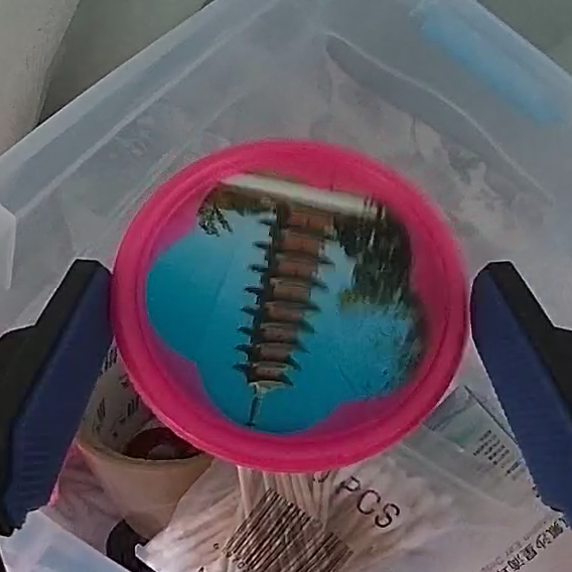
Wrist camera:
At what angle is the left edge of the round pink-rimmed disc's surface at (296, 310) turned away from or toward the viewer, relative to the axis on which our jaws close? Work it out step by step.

Normal (right, down, forward): x=0.03, y=-0.25, z=-0.97
Line between the fingertips: x=1.00, y=0.00, z=0.01
Result: toward the viewer by 1 degree

